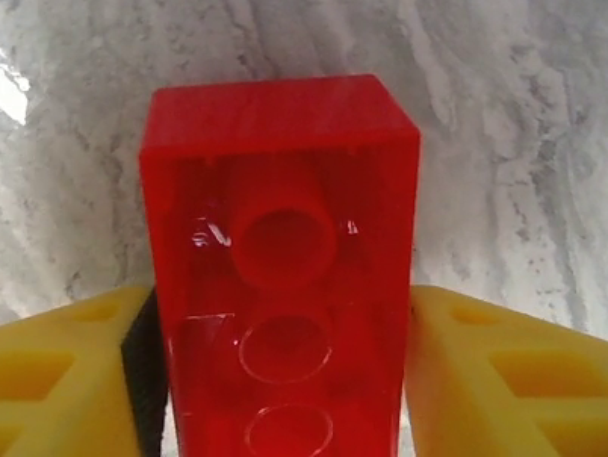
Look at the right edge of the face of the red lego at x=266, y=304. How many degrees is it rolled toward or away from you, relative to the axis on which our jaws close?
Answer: Away from me by 5°
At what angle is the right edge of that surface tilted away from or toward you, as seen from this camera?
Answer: Away from me by 5°
